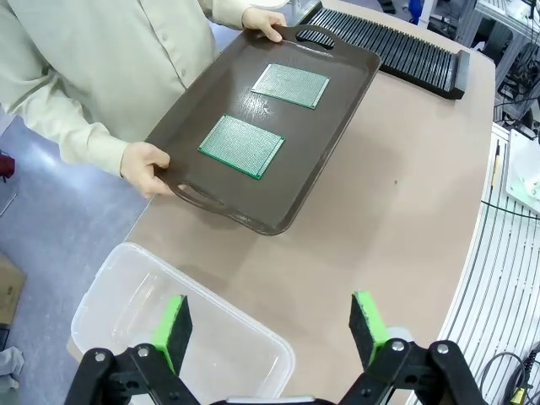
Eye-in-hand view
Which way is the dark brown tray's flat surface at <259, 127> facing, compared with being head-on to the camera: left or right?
Left
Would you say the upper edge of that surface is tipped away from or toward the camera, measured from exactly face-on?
Away
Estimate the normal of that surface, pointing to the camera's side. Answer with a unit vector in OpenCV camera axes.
x=-0.16, y=-0.38, z=-0.91
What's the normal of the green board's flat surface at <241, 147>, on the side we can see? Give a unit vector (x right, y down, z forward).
x=-0.15, y=-0.39, z=-0.91
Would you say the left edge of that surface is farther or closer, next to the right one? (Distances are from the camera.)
Farther
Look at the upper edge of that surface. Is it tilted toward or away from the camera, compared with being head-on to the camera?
Away
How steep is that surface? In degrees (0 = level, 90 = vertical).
4°
